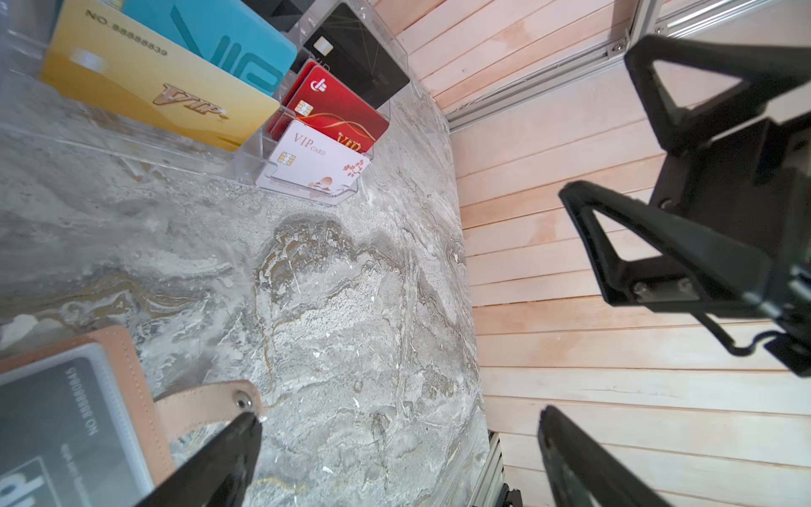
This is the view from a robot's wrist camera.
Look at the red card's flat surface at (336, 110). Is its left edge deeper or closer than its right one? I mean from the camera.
Closer.
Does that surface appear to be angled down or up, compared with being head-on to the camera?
Down.
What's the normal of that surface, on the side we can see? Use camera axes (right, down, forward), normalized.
x=0.47, y=0.83, z=-0.29
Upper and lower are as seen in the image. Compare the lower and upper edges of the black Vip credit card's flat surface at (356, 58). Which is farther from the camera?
The lower edge.
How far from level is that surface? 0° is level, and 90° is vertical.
76°.
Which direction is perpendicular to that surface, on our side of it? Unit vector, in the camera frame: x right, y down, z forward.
x=0.32, y=0.92, z=-0.22
